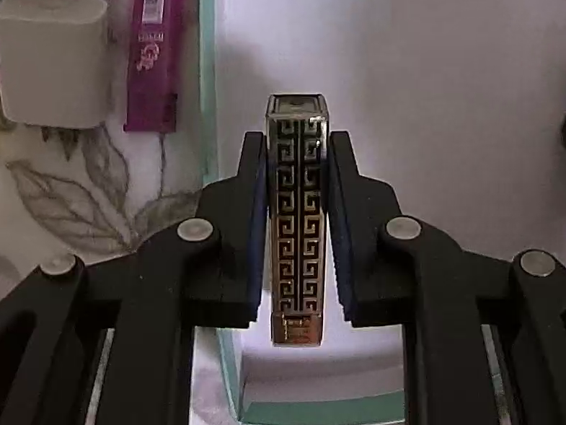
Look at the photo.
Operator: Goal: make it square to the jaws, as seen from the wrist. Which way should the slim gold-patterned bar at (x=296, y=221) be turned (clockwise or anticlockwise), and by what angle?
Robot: Turn it 1° clockwise.
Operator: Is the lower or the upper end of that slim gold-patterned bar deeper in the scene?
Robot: The lower end.
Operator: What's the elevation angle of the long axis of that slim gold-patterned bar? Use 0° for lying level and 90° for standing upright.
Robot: 14°.
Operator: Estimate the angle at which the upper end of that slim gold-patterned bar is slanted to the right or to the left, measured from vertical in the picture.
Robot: 1° to the left.
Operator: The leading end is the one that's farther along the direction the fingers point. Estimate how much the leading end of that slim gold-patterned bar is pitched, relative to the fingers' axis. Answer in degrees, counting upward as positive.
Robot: 71
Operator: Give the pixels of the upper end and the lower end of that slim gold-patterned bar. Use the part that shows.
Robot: (x=295, y=93) and (x=297, y=346)
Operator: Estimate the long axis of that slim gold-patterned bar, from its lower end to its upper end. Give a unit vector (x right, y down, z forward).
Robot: (-0.01, -0.94, -0.33)
